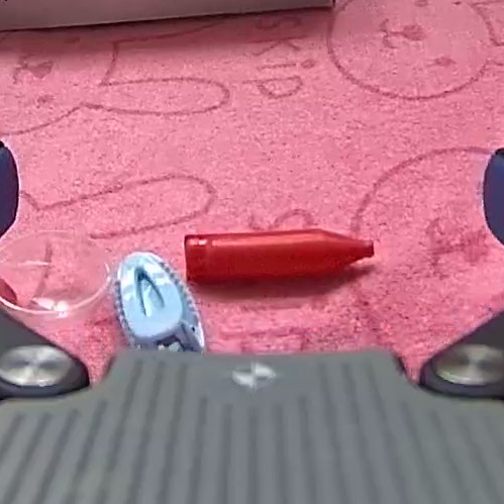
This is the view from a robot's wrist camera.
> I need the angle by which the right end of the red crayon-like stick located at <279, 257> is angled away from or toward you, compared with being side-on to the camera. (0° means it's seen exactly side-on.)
toward by 5 deg
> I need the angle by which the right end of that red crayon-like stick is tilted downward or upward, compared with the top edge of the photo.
up by 3 deg
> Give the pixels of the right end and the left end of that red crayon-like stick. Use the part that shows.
<375, 251> and <183, 261>
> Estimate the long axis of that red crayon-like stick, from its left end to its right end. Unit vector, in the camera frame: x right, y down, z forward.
[0.99, -0.05, -0.13]
